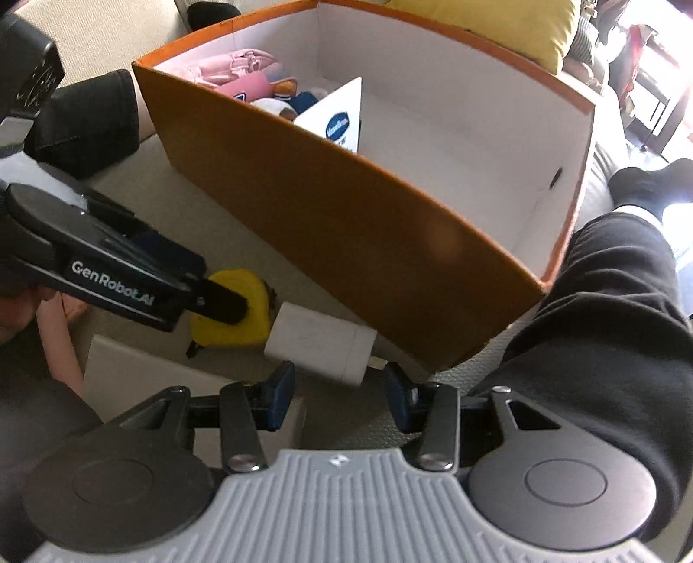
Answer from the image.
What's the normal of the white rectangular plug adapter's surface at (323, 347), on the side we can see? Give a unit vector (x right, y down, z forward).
(0.00, -0.43, -0.90)
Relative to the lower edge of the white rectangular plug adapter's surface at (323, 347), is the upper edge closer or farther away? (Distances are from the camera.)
Farther away
